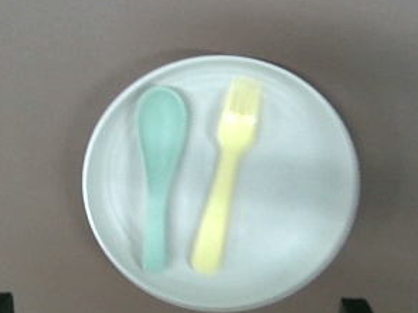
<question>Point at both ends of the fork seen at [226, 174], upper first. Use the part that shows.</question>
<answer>[249, 78] and [202, 273]</answer>
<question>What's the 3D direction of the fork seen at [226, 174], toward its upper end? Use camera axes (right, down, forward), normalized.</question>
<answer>[0.21, -0.92, -0.34]</answer>
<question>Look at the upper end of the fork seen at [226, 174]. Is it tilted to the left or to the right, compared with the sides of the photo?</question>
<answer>to the right</answer>
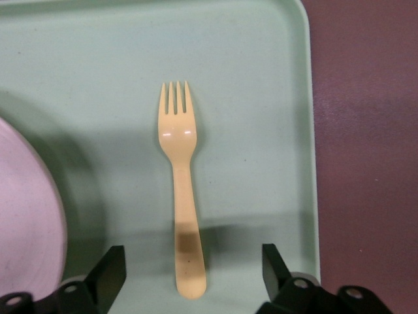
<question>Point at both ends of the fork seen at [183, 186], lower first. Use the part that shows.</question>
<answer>[193, 299] and [174, 81]</answer>
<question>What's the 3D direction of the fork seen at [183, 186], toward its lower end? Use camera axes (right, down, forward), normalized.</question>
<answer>[0.07, 0.99, 0.08]</answer>
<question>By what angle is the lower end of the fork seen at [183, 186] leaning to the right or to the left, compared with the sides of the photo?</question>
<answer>5 deg to the right</answer>
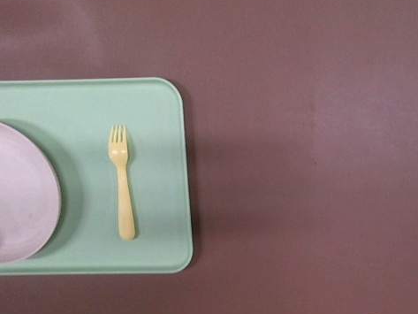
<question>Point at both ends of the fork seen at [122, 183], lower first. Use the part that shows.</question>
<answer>[128, 240] and [116, 125]</answer>
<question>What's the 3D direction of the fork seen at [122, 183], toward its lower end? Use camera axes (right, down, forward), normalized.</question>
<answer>[0.04, 1.00, 0.07]</answer>
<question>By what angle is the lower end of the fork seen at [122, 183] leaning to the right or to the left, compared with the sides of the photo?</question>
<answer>6 deg to the right</answer>
